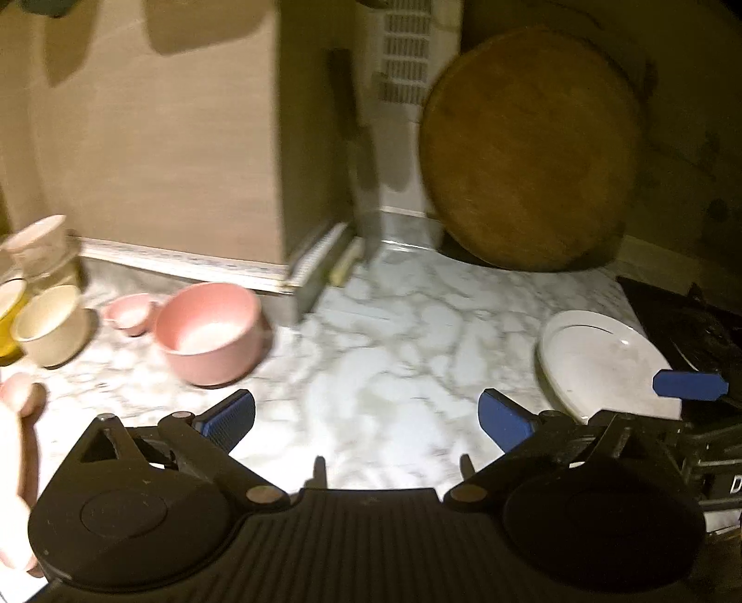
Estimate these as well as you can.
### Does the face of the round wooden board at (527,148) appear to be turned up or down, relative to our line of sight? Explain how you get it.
Normal (right, down, forward): (0.02, 0.64, -0.77)
Result: Down.

